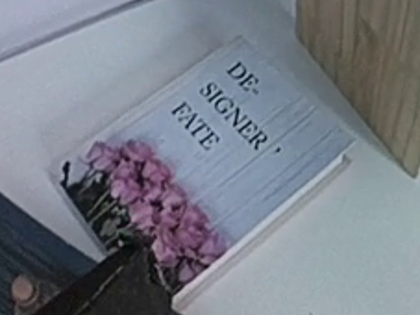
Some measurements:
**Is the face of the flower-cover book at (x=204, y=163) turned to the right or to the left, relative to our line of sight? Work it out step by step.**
Normal (right, down, forward): [-0.13, -0.46, -0.88]
Result: to the left

